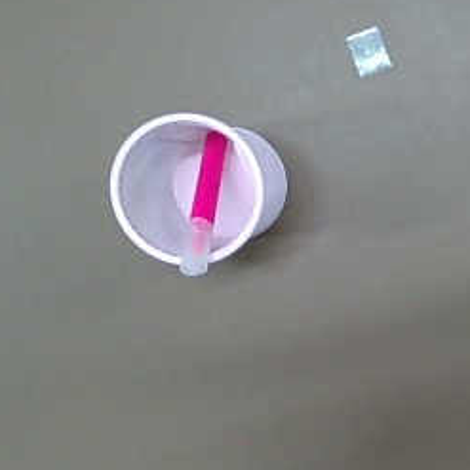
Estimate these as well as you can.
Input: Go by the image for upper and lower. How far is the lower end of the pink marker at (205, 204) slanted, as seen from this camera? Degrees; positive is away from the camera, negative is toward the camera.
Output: -28
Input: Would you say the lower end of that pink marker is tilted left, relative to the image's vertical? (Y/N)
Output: Y
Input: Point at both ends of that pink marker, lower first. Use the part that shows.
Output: (193, 276) and (217, 132)
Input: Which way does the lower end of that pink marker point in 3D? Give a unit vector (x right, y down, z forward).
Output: (-0.13, 0.89, -0.44)
